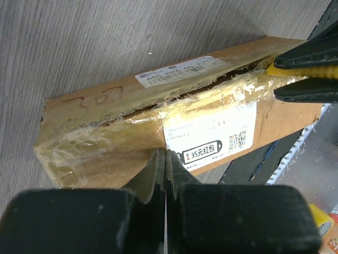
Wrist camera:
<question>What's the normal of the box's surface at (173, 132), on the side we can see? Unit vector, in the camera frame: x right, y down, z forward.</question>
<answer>[0.36, 0.44, -0.83]</answer>
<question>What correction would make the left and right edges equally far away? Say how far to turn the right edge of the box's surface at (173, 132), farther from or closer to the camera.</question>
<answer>turn it 25 deg closer to the camera</answer>
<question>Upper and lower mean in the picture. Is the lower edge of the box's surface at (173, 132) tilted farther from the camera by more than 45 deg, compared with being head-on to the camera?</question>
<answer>no</answer>
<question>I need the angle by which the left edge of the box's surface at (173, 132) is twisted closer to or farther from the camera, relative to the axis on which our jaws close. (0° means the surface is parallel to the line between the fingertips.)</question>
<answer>20 deg closer</answer>
